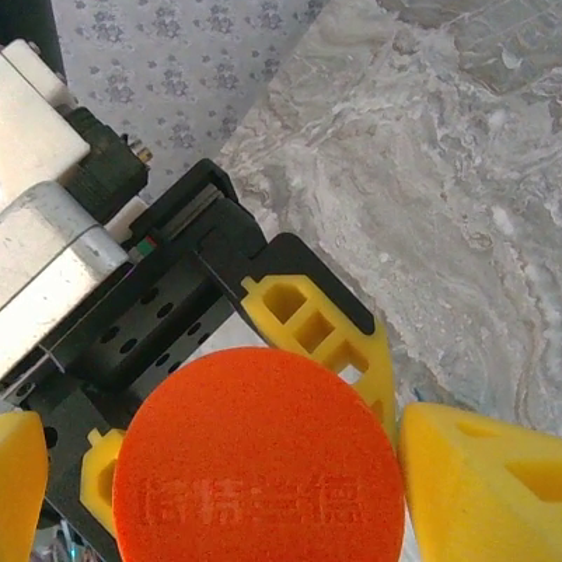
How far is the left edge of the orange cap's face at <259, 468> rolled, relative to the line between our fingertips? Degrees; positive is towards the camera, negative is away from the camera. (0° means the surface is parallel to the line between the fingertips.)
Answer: -2
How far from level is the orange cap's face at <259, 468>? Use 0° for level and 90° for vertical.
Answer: 45 deg
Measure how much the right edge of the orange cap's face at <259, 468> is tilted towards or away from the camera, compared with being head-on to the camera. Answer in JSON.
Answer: {"direction": "away", "degrees": 2}
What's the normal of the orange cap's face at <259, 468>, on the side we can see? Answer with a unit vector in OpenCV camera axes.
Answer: (0.08, -0.13, -0.99)
